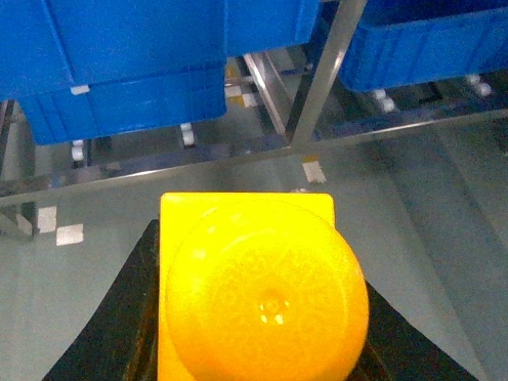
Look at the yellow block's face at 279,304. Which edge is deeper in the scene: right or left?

Right.

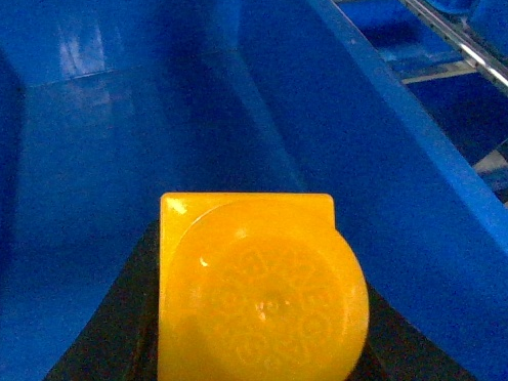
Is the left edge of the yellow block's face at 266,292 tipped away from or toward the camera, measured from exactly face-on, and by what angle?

Toward by 3°.

